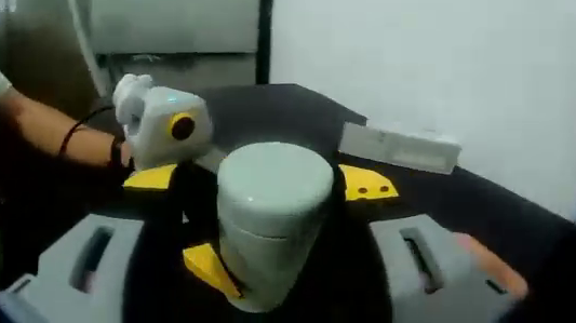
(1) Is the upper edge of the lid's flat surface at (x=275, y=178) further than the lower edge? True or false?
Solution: True.
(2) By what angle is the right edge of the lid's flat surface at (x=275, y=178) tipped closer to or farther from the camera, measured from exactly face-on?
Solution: 8 deg farther.
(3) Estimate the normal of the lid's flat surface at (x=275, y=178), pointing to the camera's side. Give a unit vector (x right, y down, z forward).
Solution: (0.12, -0.75, -0.65)
